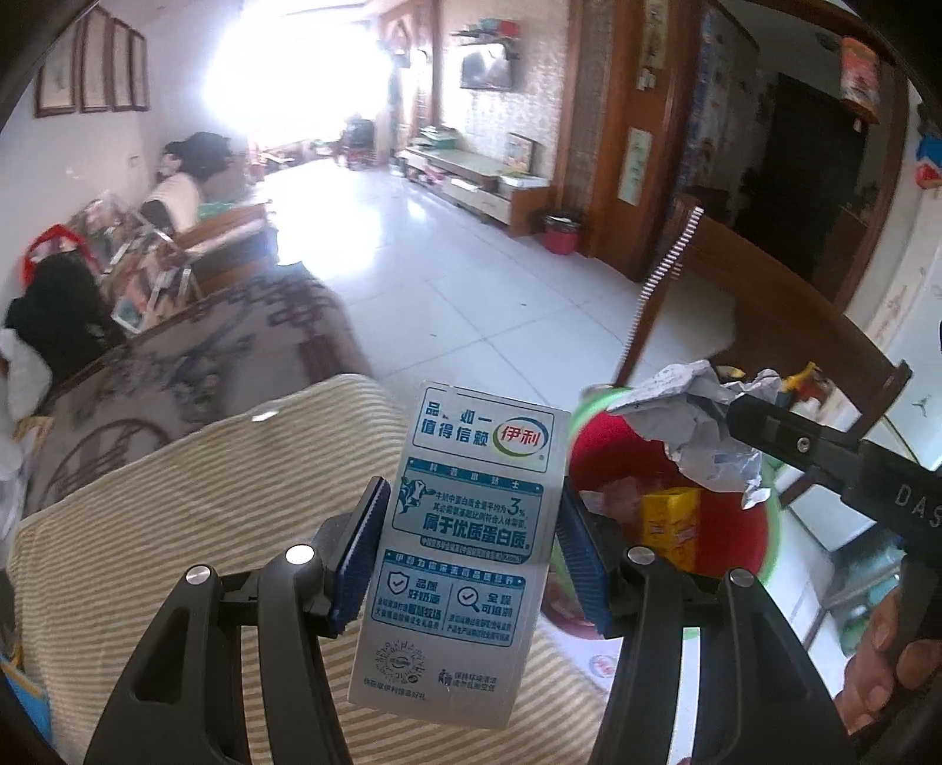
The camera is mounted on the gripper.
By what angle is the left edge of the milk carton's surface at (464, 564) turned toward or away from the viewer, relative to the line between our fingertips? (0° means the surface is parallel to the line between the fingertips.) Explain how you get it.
Normal (right, down, forward): (0.08, -0.36, -0.93)
Line between the fingertips: (1.00, 0.01, 0.01)
Result: 4 degrees toward

